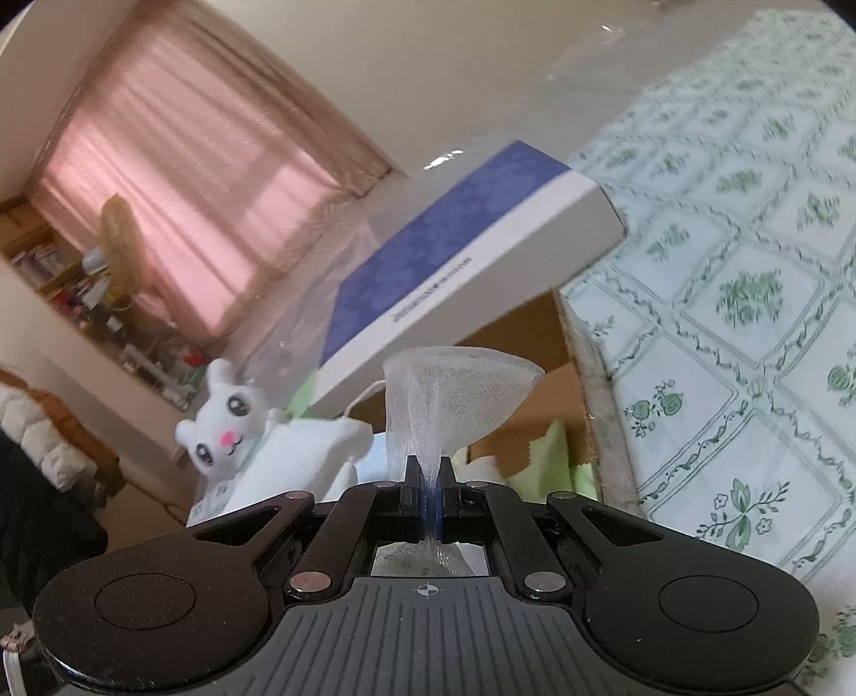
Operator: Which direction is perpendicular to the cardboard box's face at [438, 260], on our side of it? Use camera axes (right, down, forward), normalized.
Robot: x=-0.66, y=-0.57, z=-0.48
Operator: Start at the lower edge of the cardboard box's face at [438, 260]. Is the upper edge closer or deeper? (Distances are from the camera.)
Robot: Deeper
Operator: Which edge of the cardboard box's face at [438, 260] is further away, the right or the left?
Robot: Left
